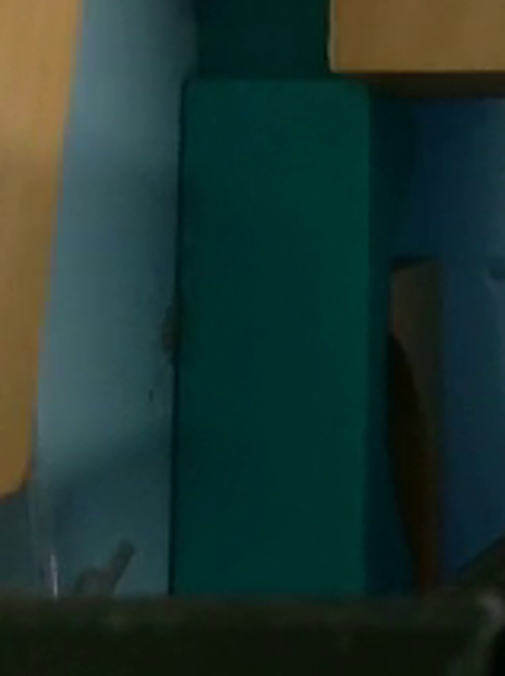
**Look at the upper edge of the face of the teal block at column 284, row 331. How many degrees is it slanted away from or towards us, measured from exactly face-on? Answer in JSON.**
{"direction": "towards", "degrees": 3}

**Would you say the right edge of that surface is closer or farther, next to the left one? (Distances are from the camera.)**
closer

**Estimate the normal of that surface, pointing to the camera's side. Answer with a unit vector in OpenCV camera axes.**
x=-0.44, y=0.05, z=-0.90

